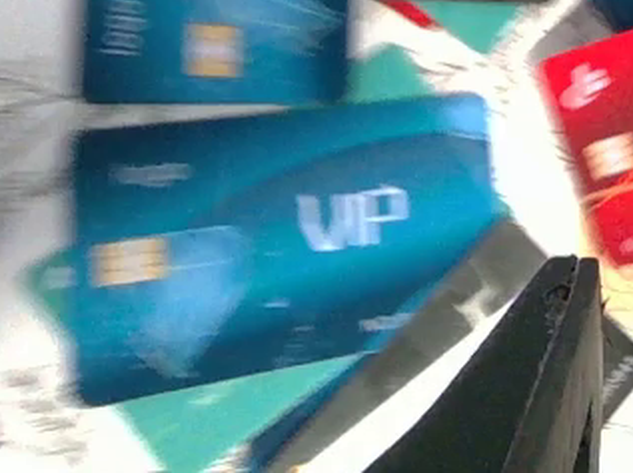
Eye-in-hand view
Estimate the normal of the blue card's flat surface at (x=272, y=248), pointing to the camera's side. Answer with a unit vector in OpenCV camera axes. [0.02, 0.13, -0.99]
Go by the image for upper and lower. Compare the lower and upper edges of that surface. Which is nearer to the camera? The upper edge.
